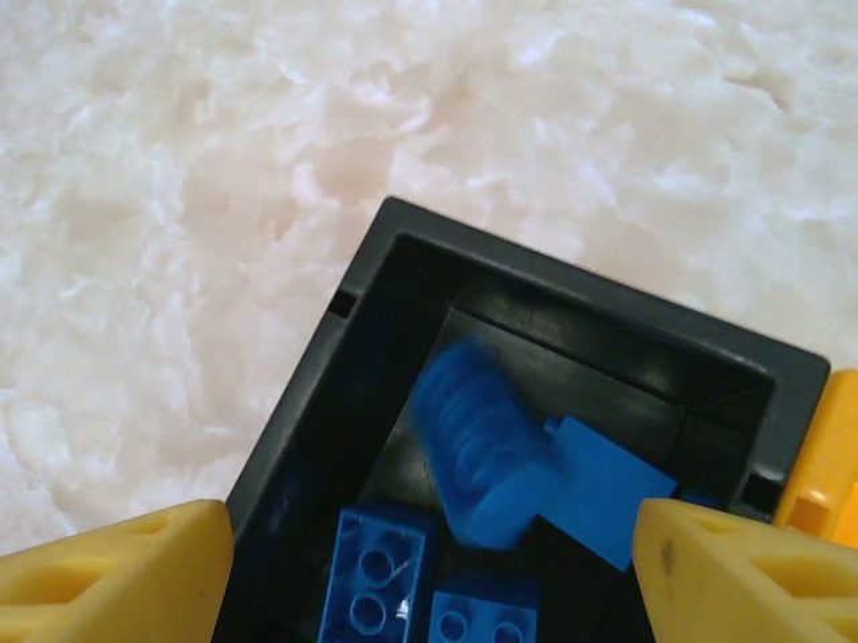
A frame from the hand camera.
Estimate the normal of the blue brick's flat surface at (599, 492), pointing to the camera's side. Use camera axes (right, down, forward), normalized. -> x=-0.26, y=-0.21, z=-0.94
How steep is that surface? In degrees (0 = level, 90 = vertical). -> 3 degrees
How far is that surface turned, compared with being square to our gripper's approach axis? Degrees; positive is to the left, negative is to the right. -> 19
